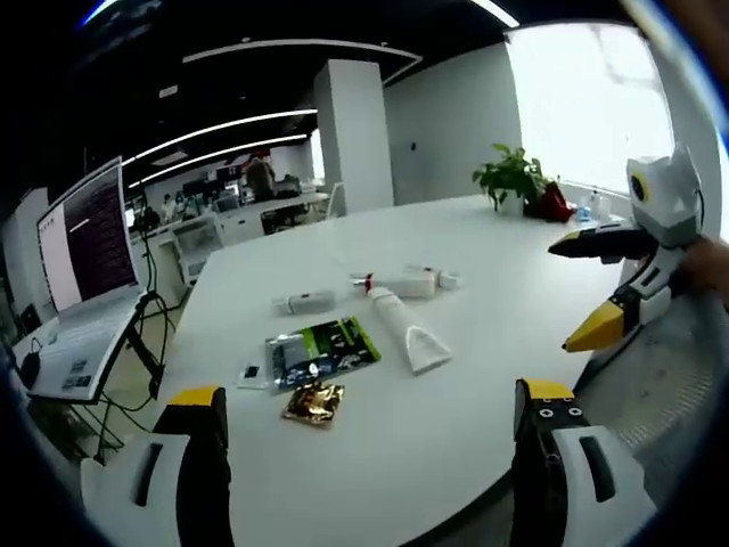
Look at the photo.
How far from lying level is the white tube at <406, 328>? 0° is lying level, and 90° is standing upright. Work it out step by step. Ends: upper <376, 287>; lower <437, 369>
Axis, lower to upper (right, down, forward): (-0.35, -0.49, 0.80)
Up: (-0.11, -0.90, -0.42)
Result: 8 degrees
